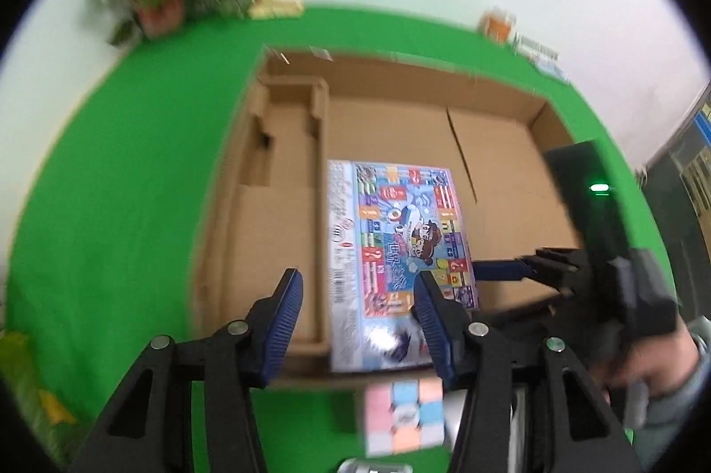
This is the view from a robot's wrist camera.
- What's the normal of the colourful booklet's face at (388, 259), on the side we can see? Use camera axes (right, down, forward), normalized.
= x=0.13, y=-0.42, z=-0.90
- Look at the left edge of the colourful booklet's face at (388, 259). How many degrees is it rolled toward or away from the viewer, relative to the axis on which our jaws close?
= toward the viewer by 7°
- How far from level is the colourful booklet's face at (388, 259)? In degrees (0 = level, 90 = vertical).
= 1°
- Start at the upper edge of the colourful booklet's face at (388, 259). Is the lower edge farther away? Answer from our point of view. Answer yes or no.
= no
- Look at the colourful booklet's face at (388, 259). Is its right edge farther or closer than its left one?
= farther
